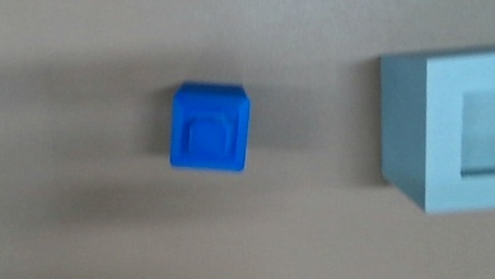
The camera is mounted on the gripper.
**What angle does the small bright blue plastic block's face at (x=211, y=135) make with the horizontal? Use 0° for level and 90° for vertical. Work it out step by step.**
Normal (right, down, forward): x=0.02, y=0.13, z=-0.99
Up: x=0.06, y=0.17, z=-0.98
Result: 3°

